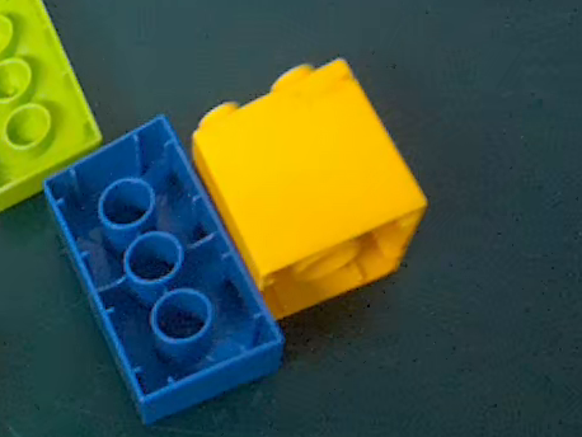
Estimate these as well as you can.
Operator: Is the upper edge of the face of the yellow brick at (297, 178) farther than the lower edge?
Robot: yes
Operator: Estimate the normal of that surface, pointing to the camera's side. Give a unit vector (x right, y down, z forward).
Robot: [0.04, -0.44, -0.90]
